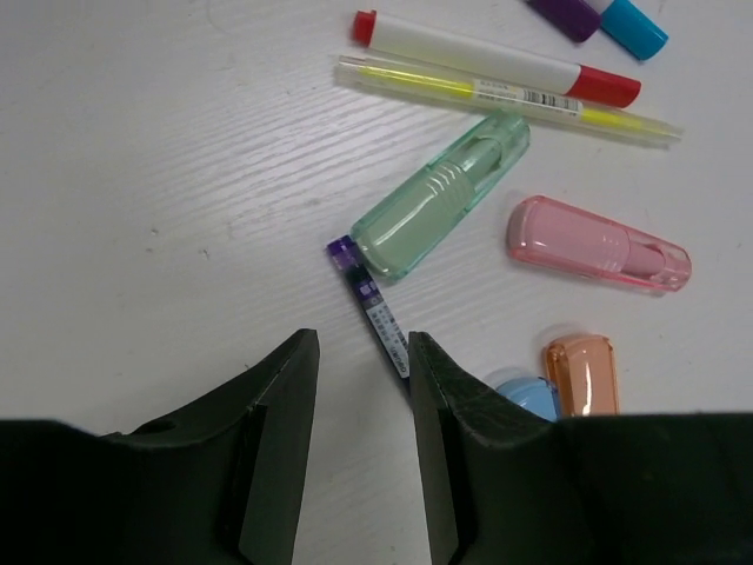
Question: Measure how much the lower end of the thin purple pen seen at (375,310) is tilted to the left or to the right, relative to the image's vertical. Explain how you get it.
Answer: Ends: lower (413,381); upper (337,239)
Result: 28 deg to the right.

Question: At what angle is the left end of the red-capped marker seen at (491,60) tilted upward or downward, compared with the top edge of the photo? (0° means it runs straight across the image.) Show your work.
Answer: Ends: left (353,25); right (636,99)
Result: 15 deg upward.

